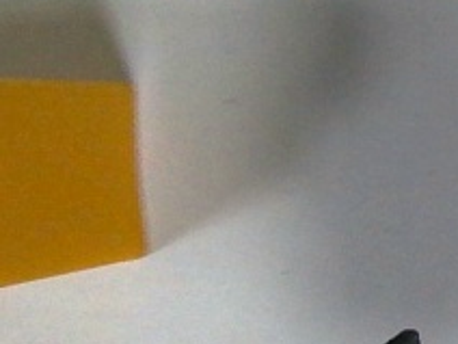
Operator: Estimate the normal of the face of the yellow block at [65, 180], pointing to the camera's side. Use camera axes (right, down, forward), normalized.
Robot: x=0.76, y=-0.01, z=-0.64
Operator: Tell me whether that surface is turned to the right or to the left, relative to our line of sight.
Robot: Right.
